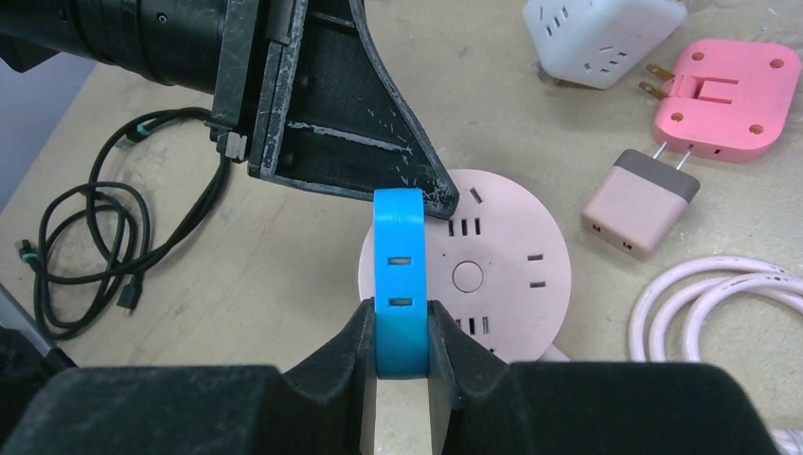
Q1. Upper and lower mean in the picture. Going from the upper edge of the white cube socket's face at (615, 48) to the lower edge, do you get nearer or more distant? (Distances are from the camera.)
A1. More distant

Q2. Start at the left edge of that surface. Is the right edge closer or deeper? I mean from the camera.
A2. Deeper

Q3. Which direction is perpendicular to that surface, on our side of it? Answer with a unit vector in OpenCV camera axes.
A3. x=0.16, y=0.91, z=-0.39

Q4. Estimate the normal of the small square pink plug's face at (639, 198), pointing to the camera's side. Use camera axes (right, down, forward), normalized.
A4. x=-0.42, y=-0.28, z=-0.86

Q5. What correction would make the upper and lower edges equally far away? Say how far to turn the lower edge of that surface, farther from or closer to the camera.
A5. Turn it 20 degrees farther from the camera

